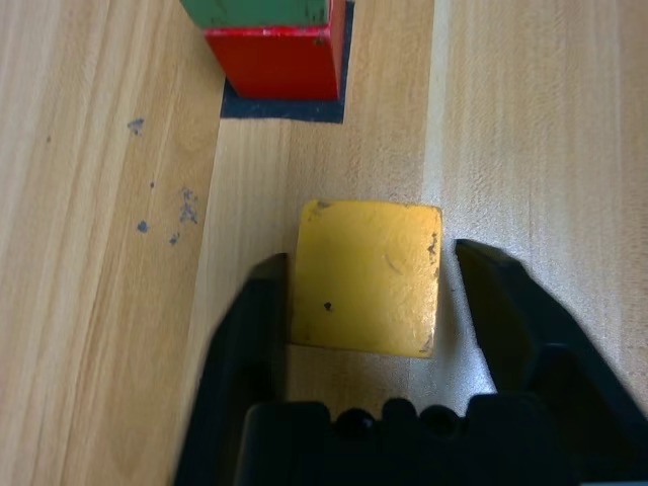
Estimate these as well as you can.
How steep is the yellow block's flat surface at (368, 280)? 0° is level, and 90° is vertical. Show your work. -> Normal (right, down, forward): x=-0.10, y=-0.13, z=-0.99
Up: x=-0.08, y=-0.16, z=-0.98
Result: 2°
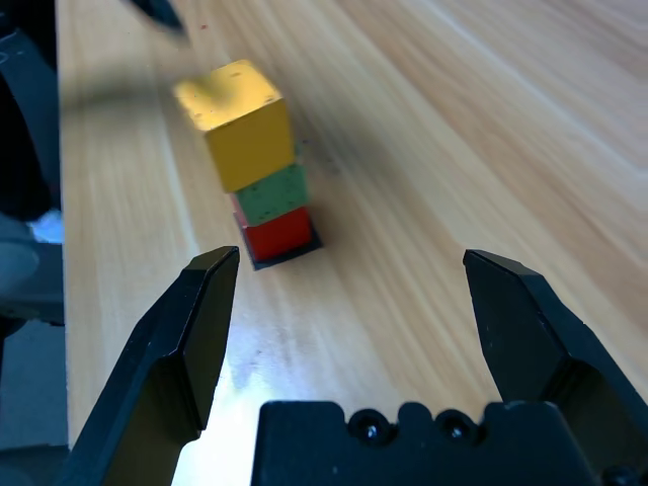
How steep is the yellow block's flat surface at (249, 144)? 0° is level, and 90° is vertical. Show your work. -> Normal (right, down, forward): x=0.47, y=0.69, z=-0.55
Up: x=-0.08, y=-0.56, z=-0.82
Result: 89°
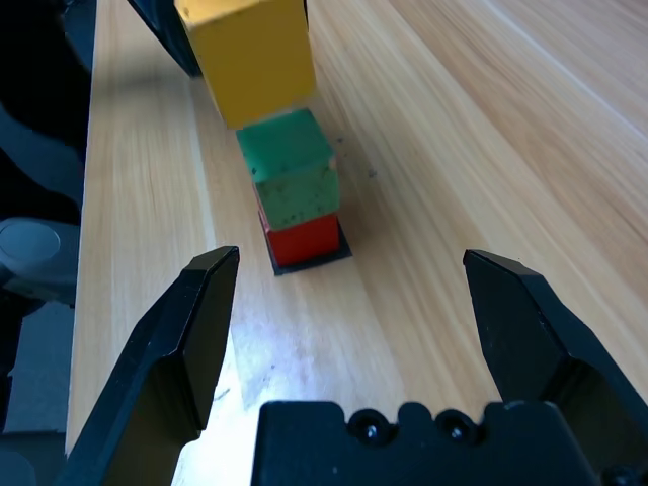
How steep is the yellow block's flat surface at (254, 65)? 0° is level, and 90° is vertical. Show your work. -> Normal (right, down, forward): x=0.35, y=0.73, z=-0.59
Up: x=-0.09, y=-0.57, z=-0.82
Result: 88°
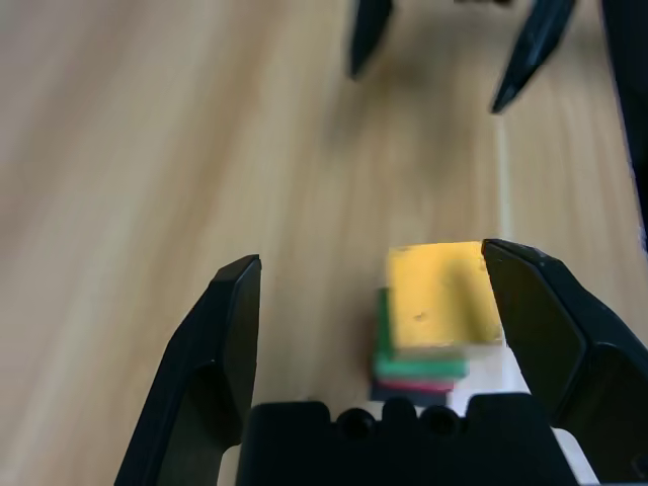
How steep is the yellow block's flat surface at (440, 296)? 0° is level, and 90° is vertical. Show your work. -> Normal (right, down, forward): x=-0.15, y=-0.46, z=-0.88
Up: x=-0.09, y=-0.40, z=-0.91
Result: 5°
